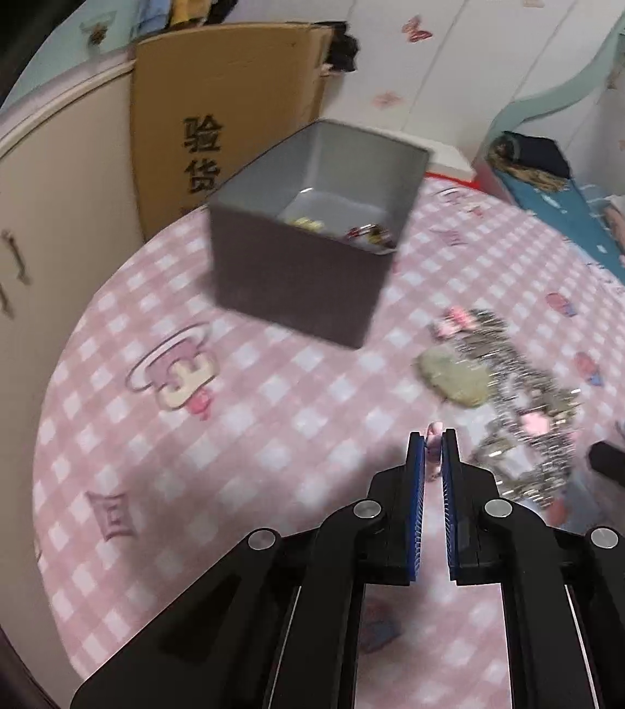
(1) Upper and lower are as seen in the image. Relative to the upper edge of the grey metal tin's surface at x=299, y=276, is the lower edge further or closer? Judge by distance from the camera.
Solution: further
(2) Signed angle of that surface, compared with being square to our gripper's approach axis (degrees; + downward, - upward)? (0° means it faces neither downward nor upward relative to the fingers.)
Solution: 37
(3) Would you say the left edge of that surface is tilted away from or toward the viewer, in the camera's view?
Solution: away from the viewer
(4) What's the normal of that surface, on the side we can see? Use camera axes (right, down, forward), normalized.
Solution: x=-0.32, y=0.77, z=-0.55
